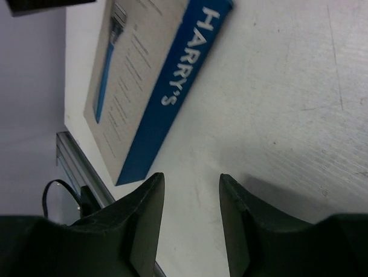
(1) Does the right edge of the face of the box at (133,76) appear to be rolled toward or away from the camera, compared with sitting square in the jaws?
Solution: Toward.
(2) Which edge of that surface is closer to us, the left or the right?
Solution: The right edge.
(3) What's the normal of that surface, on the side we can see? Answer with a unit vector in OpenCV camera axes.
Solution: [-0.76, 0.11, -0.64]
